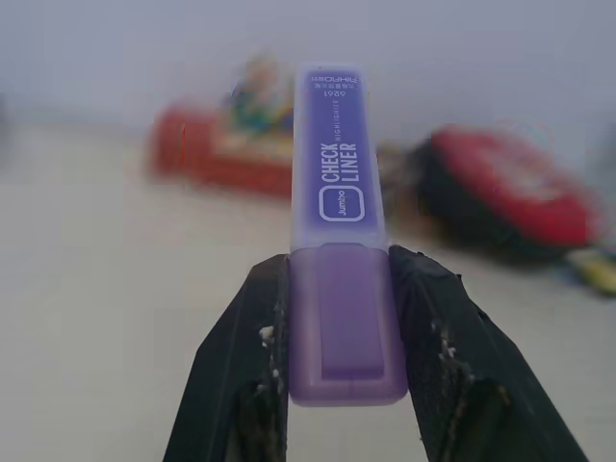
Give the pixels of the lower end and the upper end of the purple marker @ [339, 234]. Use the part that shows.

[351, 405] and [327, 64]

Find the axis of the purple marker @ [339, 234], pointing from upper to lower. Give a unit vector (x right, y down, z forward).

[0.01, 0.81, -0.59]

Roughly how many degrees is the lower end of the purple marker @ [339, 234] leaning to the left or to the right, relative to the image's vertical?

Right by 4 deg

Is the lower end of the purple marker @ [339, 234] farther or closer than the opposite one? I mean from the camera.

Closer

